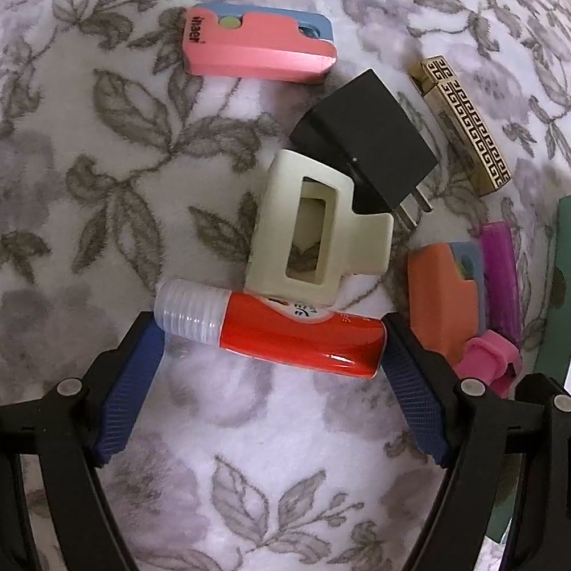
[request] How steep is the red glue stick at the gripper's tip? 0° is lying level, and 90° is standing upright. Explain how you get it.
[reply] Ends: left (155,300); right (382,352)
Axis, right to left (right, down, forward): [-0.98, -0.22, -0.01]
Up: [0.20, 0.00, -0.98]
Result: 11 degrees
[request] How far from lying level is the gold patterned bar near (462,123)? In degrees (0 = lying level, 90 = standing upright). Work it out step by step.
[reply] Ends: upper (421,60); lower (497,190)
Axis, lower to upper (right, down, forward): [-0.47, -0.87, -0.10]
Up: [0.20, 0.00, -0.98]
Result: 0 degrees
